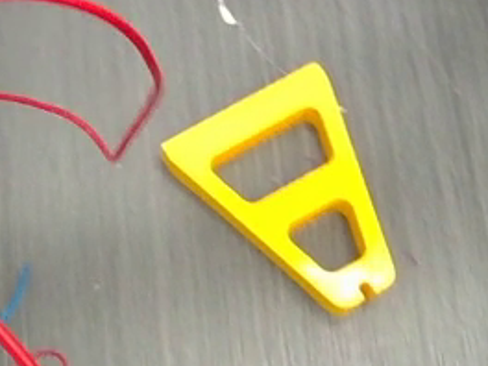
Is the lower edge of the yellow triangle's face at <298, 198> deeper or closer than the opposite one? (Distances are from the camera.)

closer

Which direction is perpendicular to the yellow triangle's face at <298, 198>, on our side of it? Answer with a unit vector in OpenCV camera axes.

(0.06, -0.44, -0.90)

